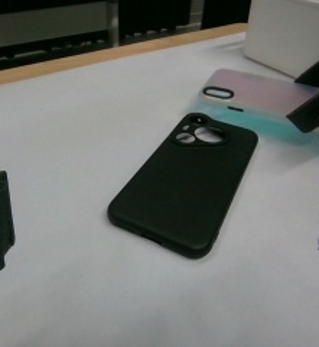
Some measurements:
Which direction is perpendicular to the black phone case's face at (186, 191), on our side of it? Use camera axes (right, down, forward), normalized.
[0.08, -0.75, -0.66]
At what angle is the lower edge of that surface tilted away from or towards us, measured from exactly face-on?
46 degrees towards
